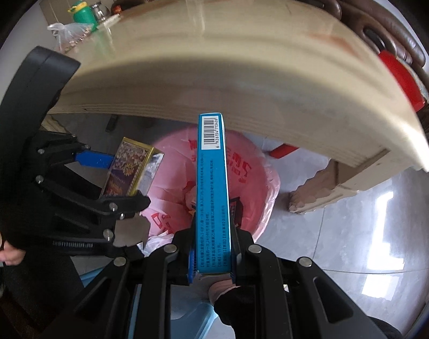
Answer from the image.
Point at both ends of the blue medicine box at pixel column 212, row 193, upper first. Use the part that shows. column 209, row 113 and column 214, row 273
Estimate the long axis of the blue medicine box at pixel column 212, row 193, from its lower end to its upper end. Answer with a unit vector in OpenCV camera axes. [-0.03, -0.88, 0.46]
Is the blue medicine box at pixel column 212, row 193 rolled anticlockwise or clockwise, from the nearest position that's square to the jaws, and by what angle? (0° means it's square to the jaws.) Anticlockwise by 2 degrees.
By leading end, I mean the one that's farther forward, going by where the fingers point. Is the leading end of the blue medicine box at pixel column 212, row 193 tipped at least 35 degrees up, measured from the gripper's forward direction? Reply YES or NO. YES
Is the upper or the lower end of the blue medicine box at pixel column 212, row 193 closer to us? The lower end.
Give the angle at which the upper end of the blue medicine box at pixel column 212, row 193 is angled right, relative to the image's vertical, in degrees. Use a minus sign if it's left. -2
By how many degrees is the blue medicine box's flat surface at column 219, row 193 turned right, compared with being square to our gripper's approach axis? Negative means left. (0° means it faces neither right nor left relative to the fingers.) -4
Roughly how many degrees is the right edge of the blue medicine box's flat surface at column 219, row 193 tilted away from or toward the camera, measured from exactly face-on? Toward the camera by 1 degree.
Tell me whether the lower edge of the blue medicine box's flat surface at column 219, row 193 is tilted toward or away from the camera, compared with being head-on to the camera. Toward the camera.
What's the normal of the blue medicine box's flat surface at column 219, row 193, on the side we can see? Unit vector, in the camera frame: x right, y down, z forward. [-0.04, -0.46, -0.89]
